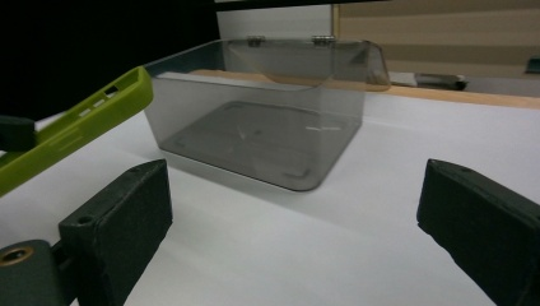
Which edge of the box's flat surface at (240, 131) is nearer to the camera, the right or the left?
The right edge.

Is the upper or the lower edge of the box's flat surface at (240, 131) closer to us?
The upper edge.

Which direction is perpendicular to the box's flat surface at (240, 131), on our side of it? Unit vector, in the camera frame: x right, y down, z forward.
[-0.52, 0.50, -0.69]

